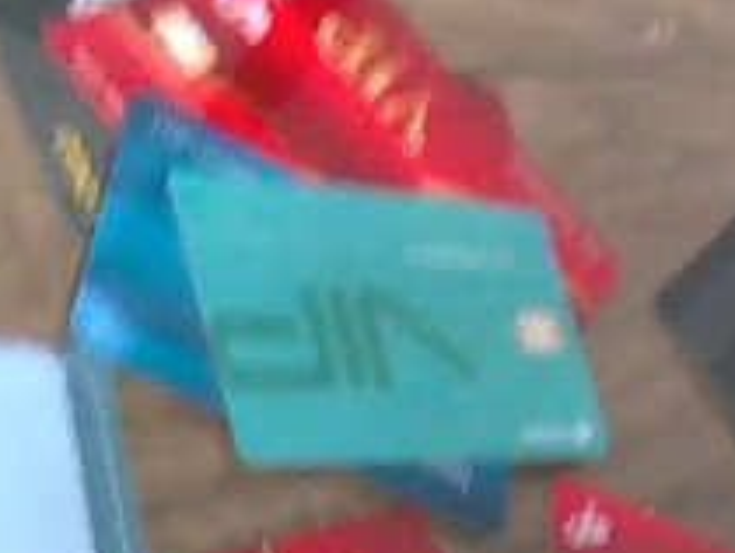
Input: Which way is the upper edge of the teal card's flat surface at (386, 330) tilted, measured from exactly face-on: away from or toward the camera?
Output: Away.
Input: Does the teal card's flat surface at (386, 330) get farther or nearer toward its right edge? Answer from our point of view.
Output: Farther.
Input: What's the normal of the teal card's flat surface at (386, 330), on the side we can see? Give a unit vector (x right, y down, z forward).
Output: x=0.51, y=-0.50, z=-0.70
